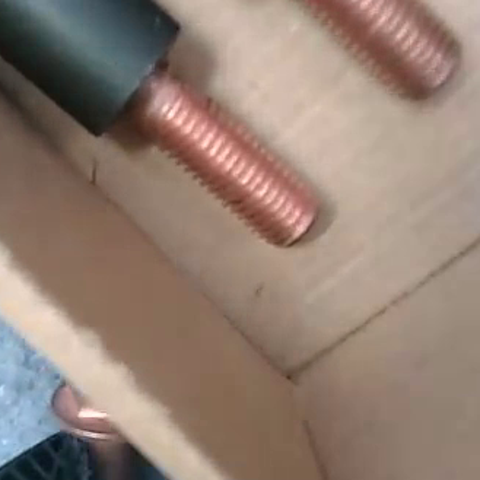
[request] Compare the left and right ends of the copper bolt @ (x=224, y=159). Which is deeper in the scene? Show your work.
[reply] Ends: right (x=307, y=230); left (x=140, y=86)
Axis, left to right (right, down, forward): [0.73, 0.61, 0.32]
Result: right
